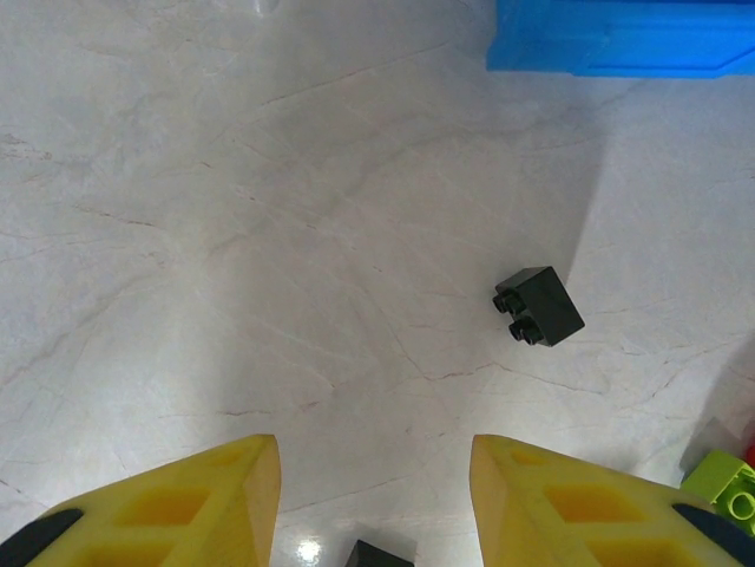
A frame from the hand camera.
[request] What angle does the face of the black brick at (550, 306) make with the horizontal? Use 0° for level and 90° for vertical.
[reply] 3°
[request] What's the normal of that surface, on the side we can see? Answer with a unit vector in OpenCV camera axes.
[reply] x=0.02, y=-0.02, z=-1.00
